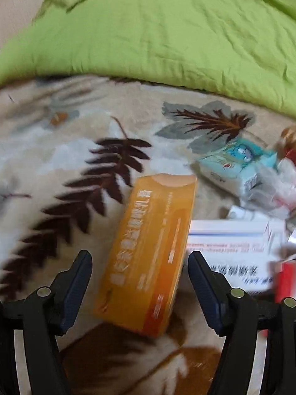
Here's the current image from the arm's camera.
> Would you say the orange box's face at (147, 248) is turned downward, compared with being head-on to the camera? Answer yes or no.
no
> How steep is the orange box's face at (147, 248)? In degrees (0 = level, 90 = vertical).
11°
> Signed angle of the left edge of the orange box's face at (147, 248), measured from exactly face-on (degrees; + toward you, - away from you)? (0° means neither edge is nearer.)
-11
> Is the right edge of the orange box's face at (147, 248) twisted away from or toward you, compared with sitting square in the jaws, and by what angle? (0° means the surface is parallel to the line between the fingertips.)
toward by 13°
